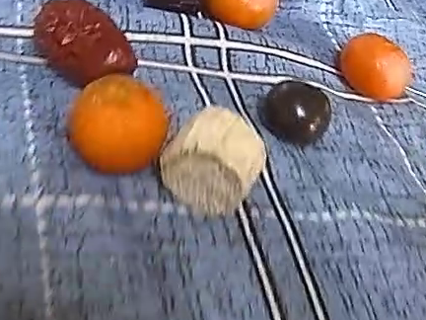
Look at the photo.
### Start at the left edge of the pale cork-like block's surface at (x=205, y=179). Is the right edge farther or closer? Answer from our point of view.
closer

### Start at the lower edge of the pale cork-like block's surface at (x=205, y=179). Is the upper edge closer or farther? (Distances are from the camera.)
closer

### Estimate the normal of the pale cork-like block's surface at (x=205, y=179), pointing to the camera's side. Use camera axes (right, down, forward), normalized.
[-0.31, 0.64, -0.70]

